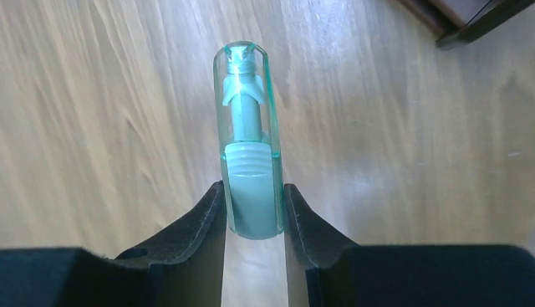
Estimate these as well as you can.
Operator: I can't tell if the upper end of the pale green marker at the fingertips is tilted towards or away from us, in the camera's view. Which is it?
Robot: towards us
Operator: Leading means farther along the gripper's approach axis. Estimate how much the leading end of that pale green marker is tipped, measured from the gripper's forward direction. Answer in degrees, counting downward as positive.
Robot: -50
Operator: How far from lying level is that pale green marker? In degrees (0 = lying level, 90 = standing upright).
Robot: 1°
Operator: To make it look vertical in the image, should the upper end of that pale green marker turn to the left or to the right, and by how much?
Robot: turn it 6° to the right
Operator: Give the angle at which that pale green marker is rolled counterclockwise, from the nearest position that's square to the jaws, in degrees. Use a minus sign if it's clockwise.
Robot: 7
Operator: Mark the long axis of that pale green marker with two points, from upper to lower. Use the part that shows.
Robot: (237, 41) and (259, 239)
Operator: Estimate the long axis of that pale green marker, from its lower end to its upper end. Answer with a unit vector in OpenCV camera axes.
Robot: [-0.10, -0.98, -0.19]
